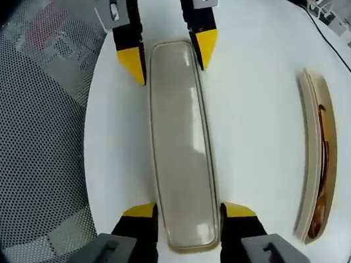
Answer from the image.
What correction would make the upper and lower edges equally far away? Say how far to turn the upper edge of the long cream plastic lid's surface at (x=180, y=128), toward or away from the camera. Turn it 12° toward the camera
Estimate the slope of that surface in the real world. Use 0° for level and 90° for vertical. 0°
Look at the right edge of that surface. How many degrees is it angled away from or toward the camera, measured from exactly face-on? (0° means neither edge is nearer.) 3° toward
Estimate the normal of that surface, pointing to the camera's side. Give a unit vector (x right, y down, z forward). (-0.08, -0.19, -0.98)
